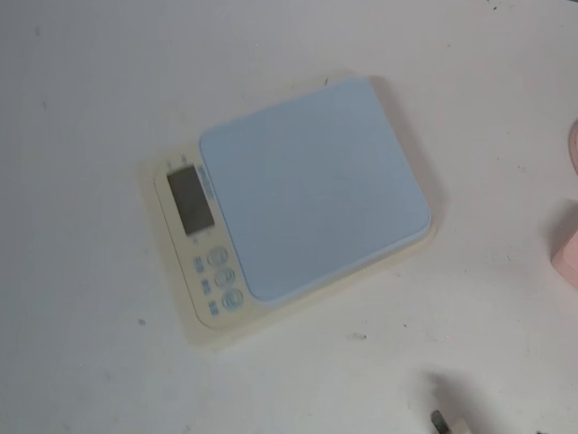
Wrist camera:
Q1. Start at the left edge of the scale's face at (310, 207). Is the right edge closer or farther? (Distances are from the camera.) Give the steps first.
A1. Normal (right, down, forward): (-0.30, -0.32, -0.90)
Result: Closer.

